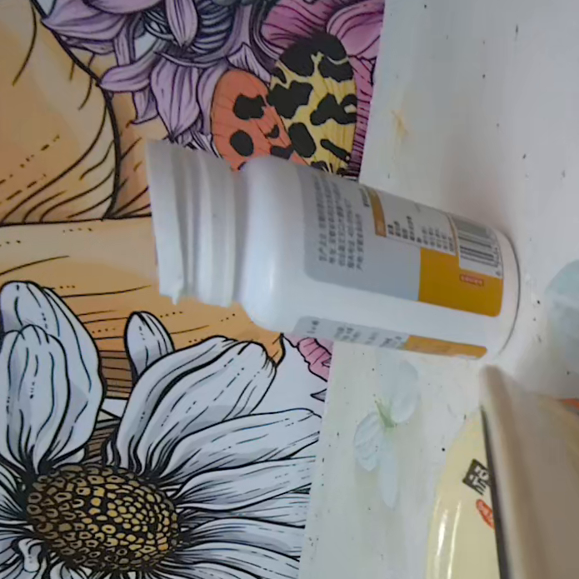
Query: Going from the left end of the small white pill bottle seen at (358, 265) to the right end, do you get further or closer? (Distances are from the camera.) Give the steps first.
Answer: Ends: right (518, 298); left (148, 221)
Axis, left to right (right, down, forward): (0.99, 0.08, 0.10)
Result: Further.
